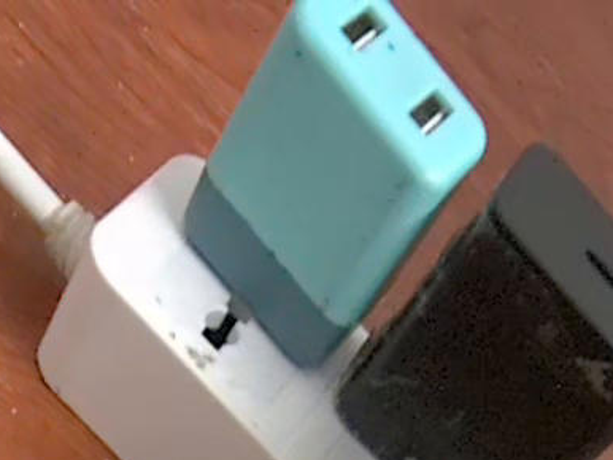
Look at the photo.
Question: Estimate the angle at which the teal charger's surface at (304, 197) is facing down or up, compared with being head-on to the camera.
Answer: 17° down.

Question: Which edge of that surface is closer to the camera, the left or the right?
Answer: The right edge.

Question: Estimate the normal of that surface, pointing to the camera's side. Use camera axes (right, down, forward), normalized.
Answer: (-0.39, 0.29, -0.87)

